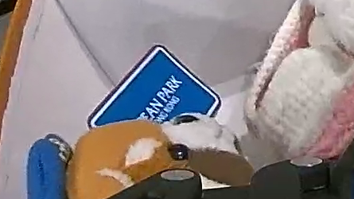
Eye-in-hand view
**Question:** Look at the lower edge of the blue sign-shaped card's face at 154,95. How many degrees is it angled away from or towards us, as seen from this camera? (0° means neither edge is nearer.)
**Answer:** 32° towards

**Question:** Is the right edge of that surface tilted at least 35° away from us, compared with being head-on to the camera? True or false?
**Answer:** False

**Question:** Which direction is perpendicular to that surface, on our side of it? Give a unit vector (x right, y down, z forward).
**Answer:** (0.41, -0.49, -0.77)

